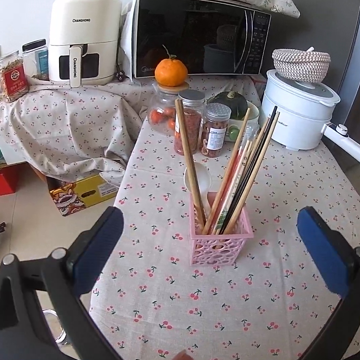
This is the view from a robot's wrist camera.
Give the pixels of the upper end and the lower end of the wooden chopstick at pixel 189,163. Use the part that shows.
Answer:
177,98 and 203,227
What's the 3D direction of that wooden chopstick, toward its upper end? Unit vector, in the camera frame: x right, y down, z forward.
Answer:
[-0.20, -0.87, -0.46]
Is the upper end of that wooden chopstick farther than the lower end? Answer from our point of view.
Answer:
nope
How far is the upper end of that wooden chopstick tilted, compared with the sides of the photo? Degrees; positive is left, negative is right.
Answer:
11
